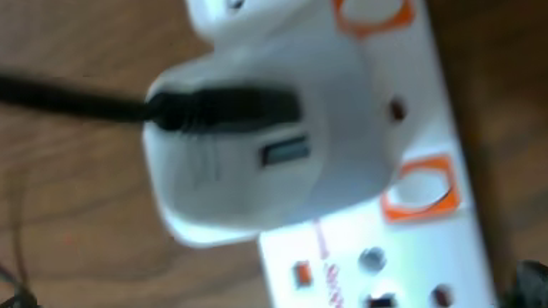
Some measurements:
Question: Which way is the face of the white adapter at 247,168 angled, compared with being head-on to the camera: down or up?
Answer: down

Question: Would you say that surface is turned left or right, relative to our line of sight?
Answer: left

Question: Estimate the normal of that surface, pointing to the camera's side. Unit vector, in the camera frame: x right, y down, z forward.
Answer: (-0.43, 0.11, -0.90)

